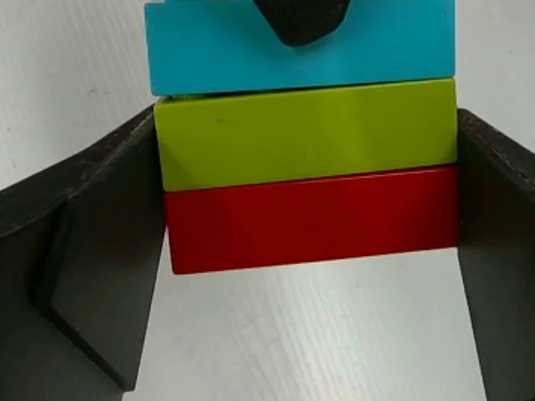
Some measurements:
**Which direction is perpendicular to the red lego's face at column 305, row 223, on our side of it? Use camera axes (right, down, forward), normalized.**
x=0.01, y=0.43, z=-0.90

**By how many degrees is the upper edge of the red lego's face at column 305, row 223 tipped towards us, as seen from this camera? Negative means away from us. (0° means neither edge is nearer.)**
28

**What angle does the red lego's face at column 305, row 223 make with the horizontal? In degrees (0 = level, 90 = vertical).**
24°

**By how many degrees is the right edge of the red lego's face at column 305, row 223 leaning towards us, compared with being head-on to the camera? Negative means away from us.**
-5

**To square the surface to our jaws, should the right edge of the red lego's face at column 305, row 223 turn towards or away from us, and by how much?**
turn it towards us by 5°

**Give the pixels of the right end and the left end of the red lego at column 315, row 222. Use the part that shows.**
column 462, row 206 and column 166, row 237

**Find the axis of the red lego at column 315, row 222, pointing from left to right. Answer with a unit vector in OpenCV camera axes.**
x=1.00, y=-0.09, z=-0.03

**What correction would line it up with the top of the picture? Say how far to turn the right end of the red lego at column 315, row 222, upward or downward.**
turn it down by 6°

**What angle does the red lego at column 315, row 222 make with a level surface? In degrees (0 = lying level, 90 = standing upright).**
7°

